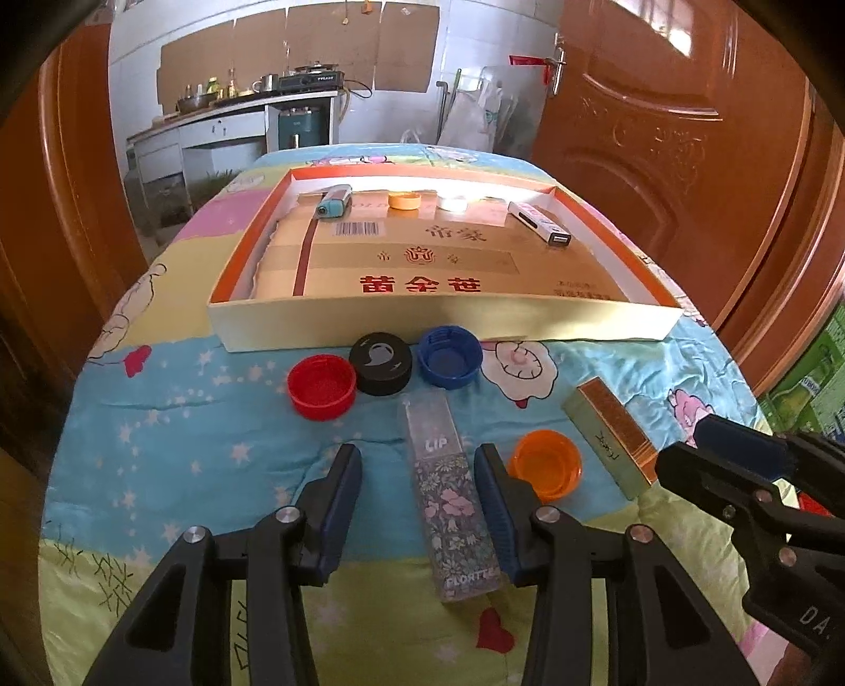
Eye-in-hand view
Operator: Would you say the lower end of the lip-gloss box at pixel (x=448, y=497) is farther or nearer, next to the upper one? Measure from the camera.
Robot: Nearer.
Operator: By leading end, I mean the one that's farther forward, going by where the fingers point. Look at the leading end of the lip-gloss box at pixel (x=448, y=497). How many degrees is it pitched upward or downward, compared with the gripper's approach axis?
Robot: Upward by 36°.
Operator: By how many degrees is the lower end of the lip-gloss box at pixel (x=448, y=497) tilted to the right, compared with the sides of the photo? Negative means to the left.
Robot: 14
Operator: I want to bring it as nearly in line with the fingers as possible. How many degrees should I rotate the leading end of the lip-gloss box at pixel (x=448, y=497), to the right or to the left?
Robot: Turn it to the right by 13°.
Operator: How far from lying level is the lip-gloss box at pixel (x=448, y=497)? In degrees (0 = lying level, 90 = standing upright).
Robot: 1°.
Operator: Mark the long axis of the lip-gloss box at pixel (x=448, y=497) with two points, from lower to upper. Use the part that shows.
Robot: (x=474, y=597) and (x=423, y=394)
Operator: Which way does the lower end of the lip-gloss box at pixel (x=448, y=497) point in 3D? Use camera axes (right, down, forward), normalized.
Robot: [0.20, 0.71, -0.67]
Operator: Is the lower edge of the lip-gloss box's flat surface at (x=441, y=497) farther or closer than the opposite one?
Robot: Closer.
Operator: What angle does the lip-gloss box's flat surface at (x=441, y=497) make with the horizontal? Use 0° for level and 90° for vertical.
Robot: 4°.
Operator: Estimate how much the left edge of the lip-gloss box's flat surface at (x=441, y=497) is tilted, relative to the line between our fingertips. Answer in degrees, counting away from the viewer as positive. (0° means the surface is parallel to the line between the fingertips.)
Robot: -2
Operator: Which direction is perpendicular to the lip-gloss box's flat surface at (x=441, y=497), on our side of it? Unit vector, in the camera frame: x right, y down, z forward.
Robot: [0.05, -0.70, -0.71]
